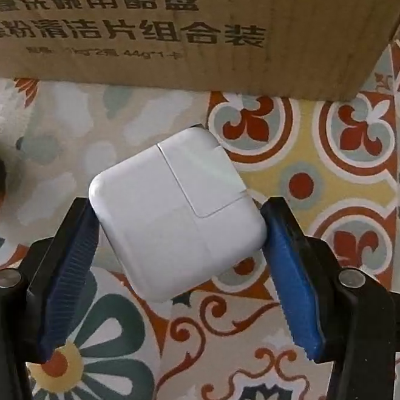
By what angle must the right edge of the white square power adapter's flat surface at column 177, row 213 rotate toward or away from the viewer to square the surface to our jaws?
turn it 3 degrees away from the viewer

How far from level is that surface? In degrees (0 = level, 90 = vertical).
6 degrees

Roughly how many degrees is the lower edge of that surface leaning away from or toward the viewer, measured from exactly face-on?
6 degrees toward

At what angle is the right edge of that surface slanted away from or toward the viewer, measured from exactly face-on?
3 degrees toward

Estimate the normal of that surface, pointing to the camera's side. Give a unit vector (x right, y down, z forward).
(0.00, -0.14, -0.99)

